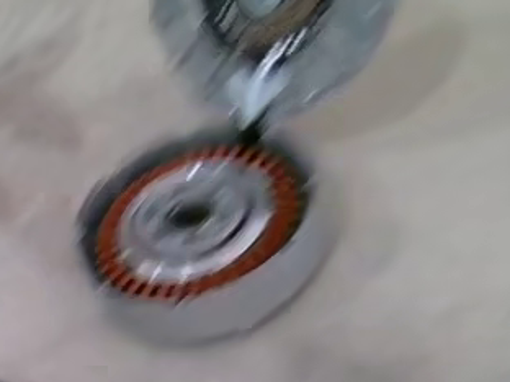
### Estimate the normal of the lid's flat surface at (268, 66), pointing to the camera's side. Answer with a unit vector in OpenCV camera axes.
(-0.51, 0.16, -0.84)

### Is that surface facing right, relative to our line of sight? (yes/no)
No.

